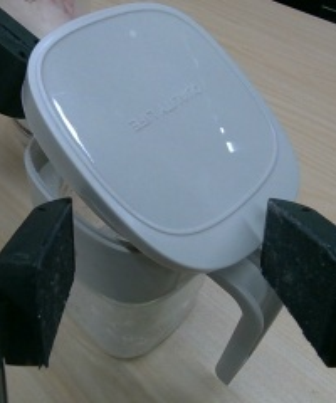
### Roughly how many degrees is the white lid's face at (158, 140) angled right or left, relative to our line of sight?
27 degrees right

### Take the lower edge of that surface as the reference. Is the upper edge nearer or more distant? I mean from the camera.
More distant

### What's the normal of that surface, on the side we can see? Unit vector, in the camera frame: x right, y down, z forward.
(0.44, -0.26, -0.86)

